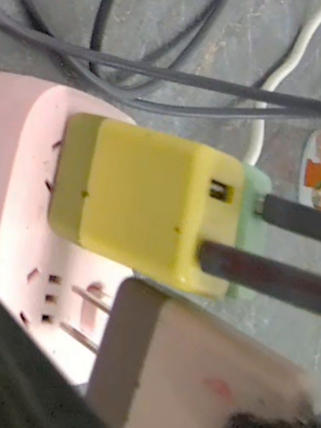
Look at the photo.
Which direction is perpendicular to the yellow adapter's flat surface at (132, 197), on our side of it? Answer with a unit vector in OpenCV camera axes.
[-0.35, -0.18, -0.92]
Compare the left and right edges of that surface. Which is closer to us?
right
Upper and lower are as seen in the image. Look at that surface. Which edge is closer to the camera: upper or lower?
lower
